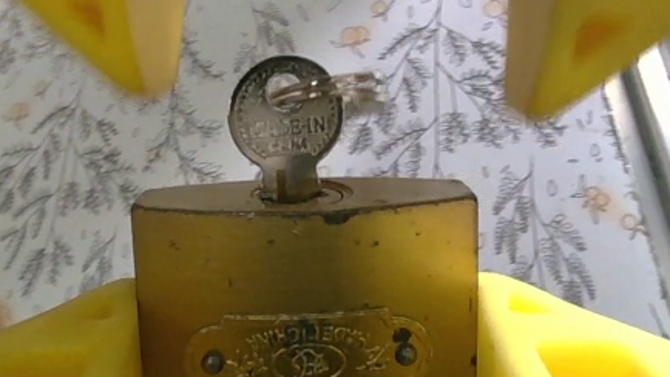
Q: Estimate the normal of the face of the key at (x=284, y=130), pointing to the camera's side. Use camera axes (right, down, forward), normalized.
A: x=0.12, y=0.25, z=-0.96
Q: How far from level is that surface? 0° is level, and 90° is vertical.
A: 33°
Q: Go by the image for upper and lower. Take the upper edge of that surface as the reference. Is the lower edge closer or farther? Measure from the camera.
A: farther
